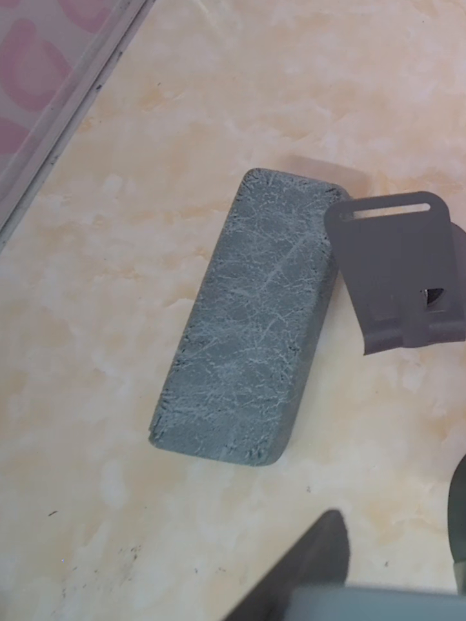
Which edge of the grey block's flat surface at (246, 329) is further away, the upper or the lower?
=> upper
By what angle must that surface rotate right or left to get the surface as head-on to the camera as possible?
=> turn it right by 25°
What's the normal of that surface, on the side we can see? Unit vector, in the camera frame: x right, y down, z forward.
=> x=-0.43, y=-0.22, z=-0.88
